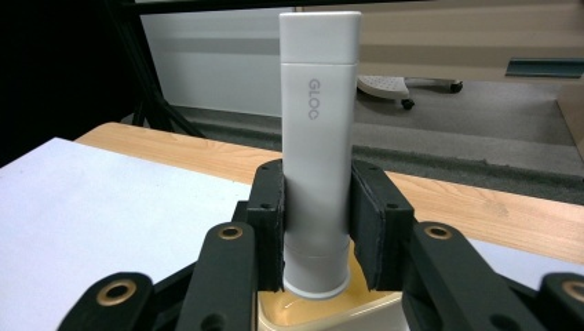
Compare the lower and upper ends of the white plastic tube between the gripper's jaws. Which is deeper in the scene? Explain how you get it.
Ends: upper column 318, row 12; lower column 319, row 299
Axis, lower to upper (right, down, forward): [-0.03, -0.95, -0.32]
Result: The lower end.

